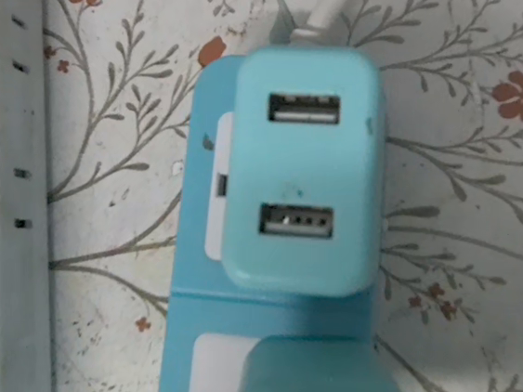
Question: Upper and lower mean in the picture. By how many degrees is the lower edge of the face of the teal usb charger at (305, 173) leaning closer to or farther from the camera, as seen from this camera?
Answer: 6 degrees closer to the camera

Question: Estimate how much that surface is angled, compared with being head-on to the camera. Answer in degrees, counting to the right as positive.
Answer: -7

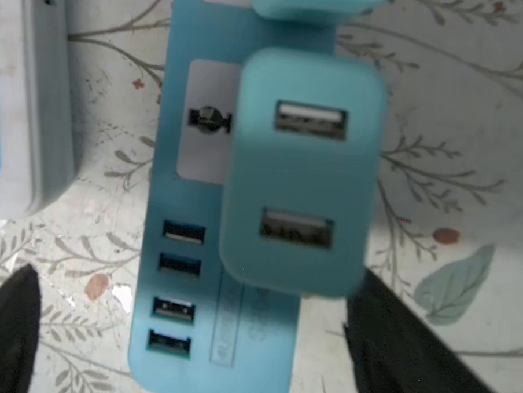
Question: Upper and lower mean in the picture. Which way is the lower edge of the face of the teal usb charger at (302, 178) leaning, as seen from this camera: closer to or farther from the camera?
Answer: Farther from the camera

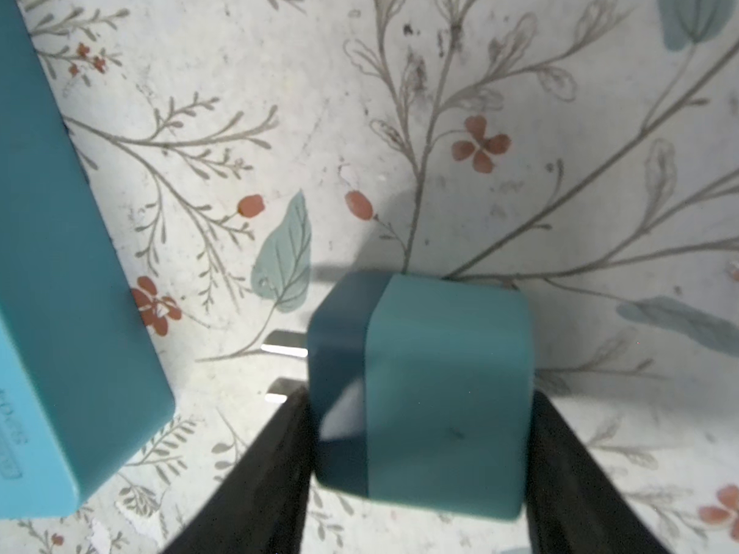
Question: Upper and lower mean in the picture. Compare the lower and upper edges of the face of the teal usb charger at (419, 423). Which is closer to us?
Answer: The upper edge

